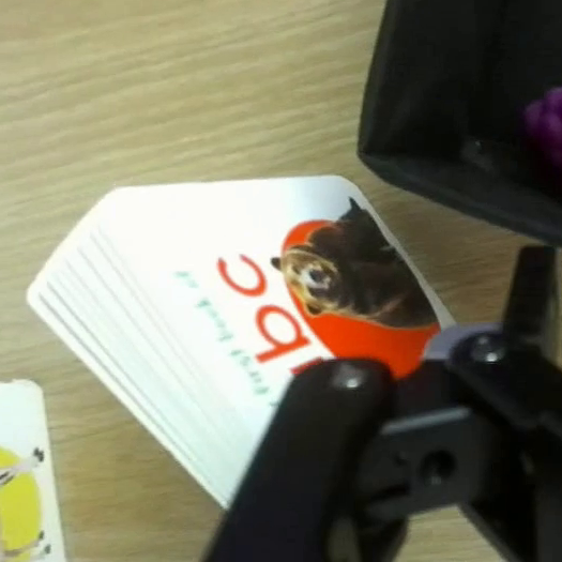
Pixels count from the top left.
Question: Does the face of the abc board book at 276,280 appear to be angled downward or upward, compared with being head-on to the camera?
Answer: Upward

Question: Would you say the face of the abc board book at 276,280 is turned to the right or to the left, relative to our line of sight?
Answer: To the right

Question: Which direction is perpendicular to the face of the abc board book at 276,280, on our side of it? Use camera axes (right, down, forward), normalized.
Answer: (0.59, -0.57, -0.57)

